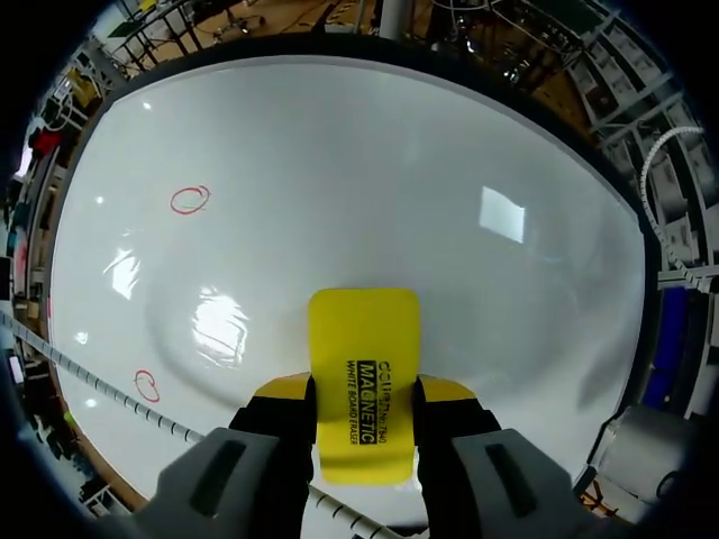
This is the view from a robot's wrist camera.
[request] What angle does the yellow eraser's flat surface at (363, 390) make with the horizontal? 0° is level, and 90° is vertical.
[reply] 5 deg
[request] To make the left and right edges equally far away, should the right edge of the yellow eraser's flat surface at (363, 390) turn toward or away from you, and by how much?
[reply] turn it toward me by 1 deg
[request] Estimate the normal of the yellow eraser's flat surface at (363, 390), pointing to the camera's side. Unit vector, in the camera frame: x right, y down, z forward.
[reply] (0.00, -0.17, -0.99)
